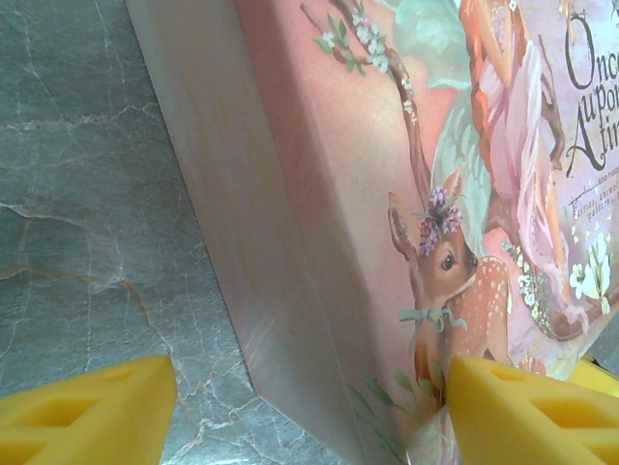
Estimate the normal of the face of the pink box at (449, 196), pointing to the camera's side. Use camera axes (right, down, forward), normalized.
x=0.58, y=0.00, z=-0.81
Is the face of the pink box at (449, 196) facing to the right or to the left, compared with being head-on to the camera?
to the right
